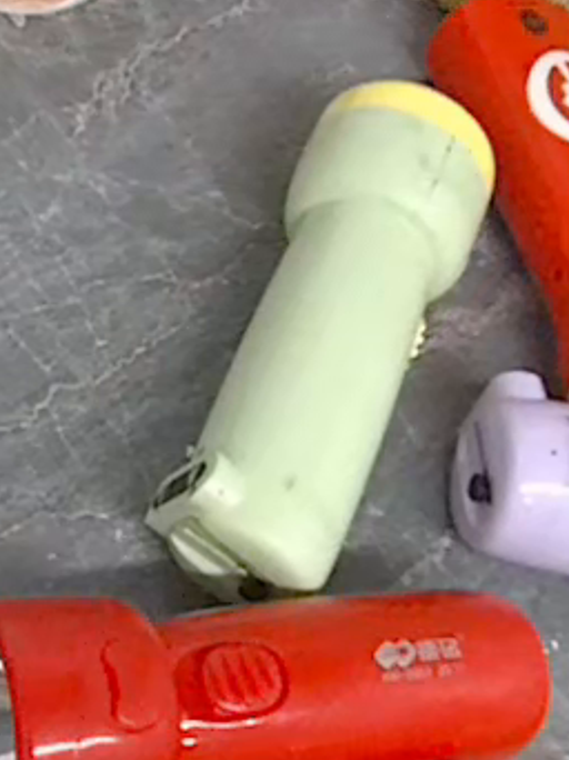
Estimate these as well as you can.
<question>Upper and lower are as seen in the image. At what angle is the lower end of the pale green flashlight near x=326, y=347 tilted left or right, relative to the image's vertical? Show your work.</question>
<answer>Ends: lower x=226, y=598; upper x=430, y=87
Result: Left by 22°</answer>
